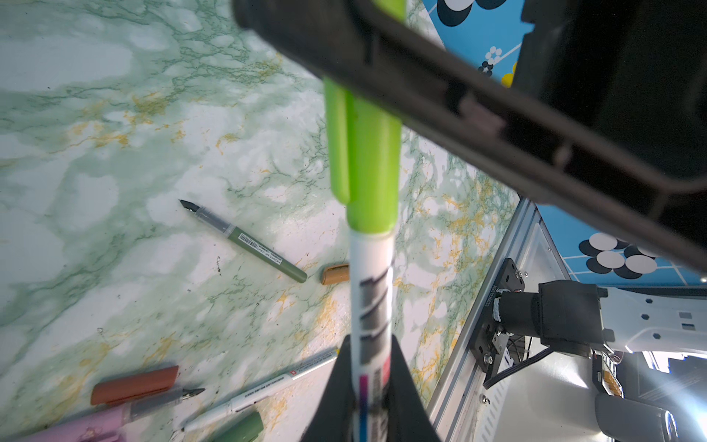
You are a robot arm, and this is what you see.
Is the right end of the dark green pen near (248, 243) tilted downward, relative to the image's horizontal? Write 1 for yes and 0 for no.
1
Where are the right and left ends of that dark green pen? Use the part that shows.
(306, 280) and (180, 199)
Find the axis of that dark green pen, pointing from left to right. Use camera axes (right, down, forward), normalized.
[0.76, 0.57, 0.32]
